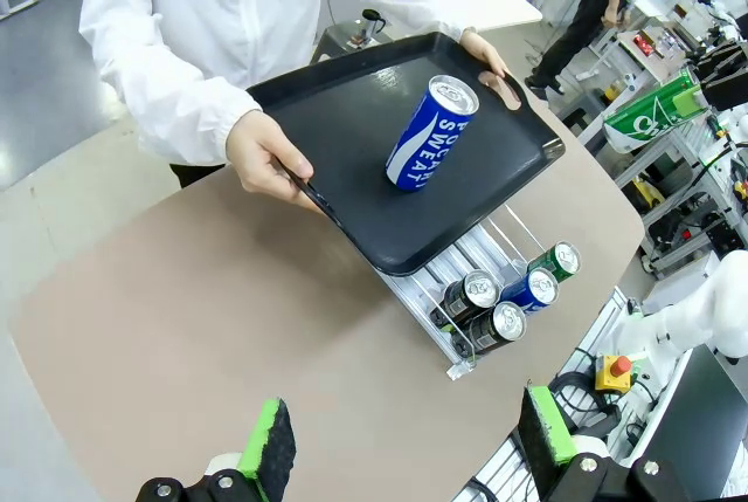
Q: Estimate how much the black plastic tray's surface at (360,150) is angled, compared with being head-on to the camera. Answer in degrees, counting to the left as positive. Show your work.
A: Normal (right, down, forward): [0.24, -0.44, -0.87]
Result: -16
